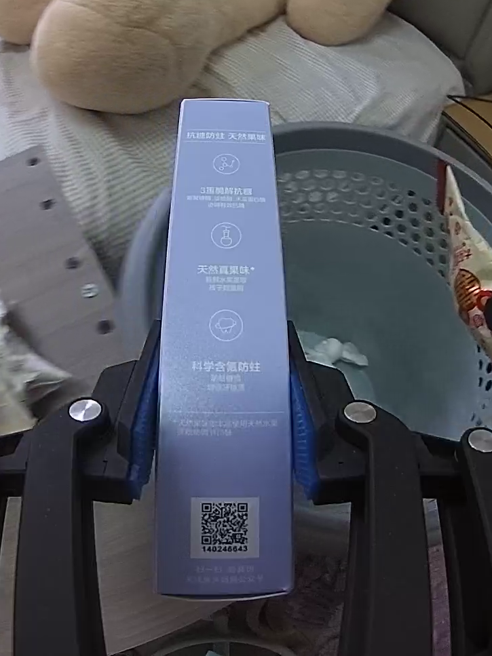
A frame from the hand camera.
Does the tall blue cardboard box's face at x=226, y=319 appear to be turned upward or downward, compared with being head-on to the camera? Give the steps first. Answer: Normal (right, down, forward): x=0.09, y=-0.29, z=-0.95
Result: up
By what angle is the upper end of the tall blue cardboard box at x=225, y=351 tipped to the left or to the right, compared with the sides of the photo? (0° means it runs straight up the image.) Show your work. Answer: Ends: upper x=226, y=99; lower x=223, y=598
Result: 0 deg
